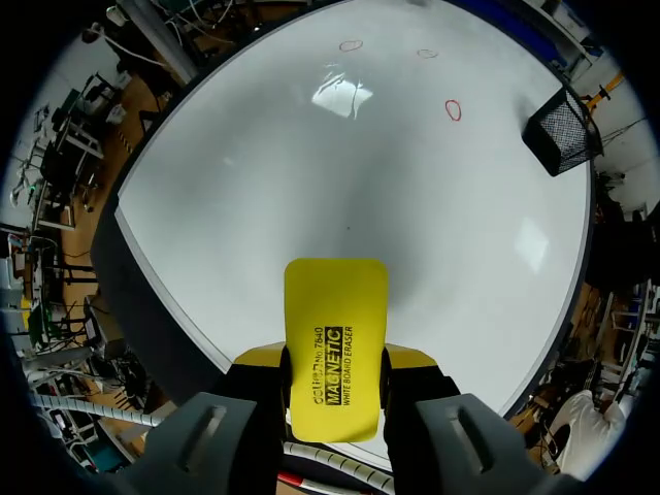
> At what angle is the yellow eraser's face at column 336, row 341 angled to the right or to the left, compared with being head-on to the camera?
right by 2 degrees
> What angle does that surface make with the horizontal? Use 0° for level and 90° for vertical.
7 degrees
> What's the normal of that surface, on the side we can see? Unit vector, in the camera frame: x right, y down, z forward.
[0.00, -0.18, -0.98]
